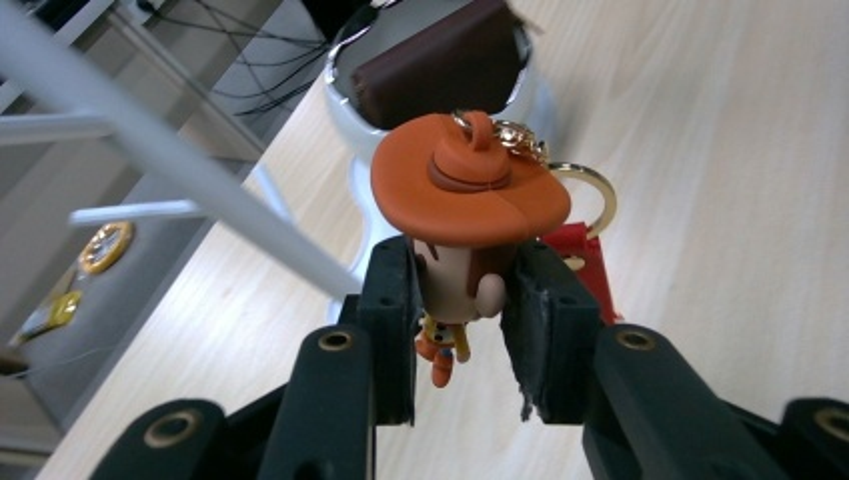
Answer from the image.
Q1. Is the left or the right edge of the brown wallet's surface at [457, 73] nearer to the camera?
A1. left

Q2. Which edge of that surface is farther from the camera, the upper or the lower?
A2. lower

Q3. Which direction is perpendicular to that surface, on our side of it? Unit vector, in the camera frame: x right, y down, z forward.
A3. (0.44, 0.44, -0.78)

